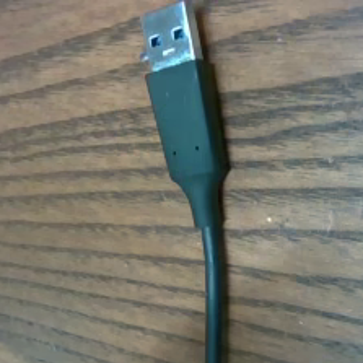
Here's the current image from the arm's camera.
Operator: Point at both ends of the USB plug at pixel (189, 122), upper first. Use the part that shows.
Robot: (164, 5) and (211, 226)
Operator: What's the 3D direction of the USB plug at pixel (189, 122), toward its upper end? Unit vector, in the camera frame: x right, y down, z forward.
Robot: x=-0.21, y=-0.98, z=-0.04
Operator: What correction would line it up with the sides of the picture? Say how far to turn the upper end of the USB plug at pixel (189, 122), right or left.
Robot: Turn it 12 deg right.
